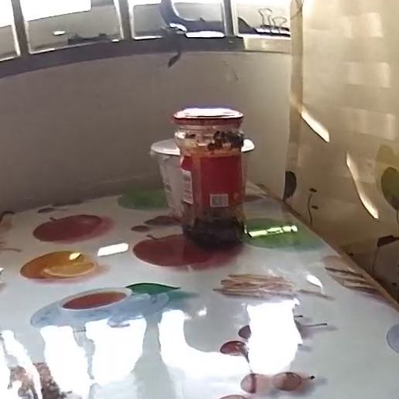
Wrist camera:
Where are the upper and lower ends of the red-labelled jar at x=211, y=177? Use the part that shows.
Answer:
x=207, y=107 and x=213, y=248
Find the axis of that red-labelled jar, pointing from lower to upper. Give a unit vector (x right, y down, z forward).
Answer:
(-0.03, -0.95, -0.30)
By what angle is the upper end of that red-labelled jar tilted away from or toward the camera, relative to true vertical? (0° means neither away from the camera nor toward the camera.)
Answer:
0°.
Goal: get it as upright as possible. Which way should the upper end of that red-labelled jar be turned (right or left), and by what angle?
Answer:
0°.
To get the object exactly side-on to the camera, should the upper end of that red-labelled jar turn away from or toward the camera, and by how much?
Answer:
Turn it 15° away from the camera.
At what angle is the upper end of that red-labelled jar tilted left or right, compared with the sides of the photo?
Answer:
3° left.
